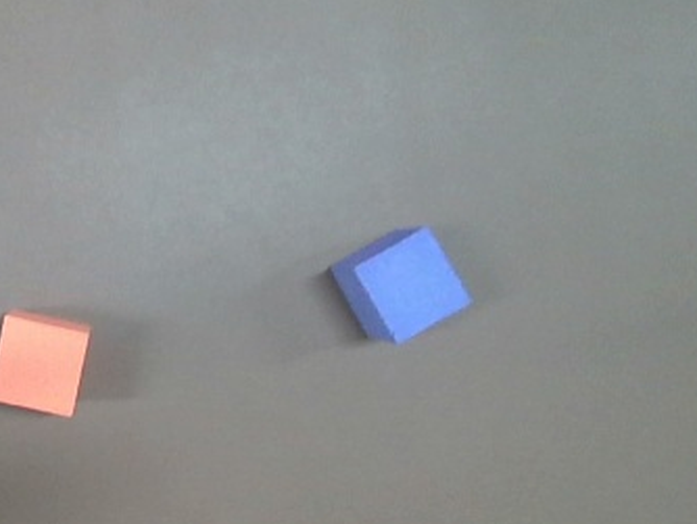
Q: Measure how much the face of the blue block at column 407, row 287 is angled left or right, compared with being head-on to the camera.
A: Right by 20°
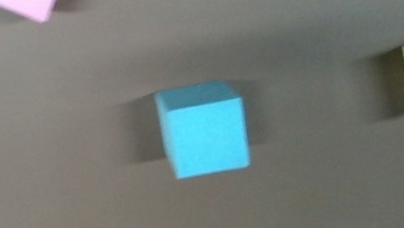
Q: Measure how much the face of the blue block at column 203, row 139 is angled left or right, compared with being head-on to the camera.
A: Right by 14°
